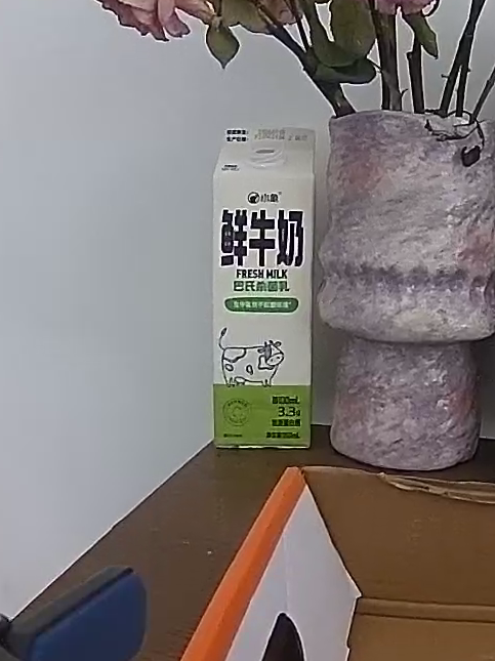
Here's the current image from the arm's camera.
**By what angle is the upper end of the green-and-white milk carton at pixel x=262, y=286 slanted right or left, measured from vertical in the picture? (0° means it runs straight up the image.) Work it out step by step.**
Ends: upper x=269, y=126; lower x=259, y=447
Result: 2° right

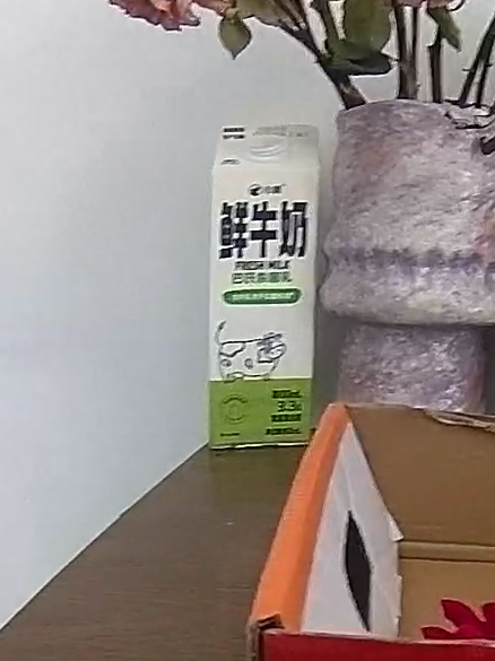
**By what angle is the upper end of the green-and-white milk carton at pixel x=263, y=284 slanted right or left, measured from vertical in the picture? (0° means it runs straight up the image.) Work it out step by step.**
Ends: upper x=269, y=126; lower x=262, y=445
Result: 1° right

